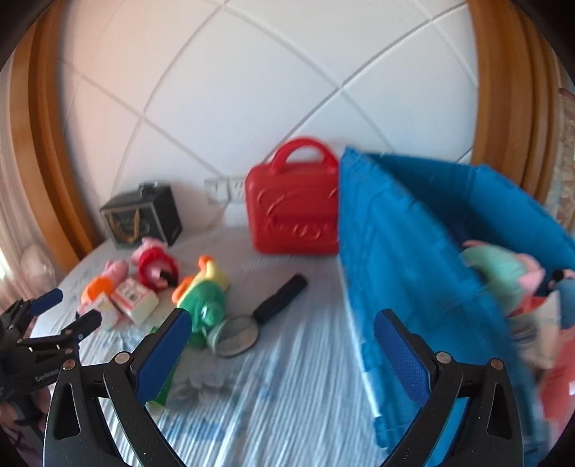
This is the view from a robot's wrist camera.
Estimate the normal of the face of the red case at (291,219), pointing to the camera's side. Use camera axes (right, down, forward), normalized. x=-0.06, y=0.52, z=-0.85
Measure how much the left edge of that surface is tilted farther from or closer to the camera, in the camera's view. 3 degrees farther.
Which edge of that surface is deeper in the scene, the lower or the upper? Lower.
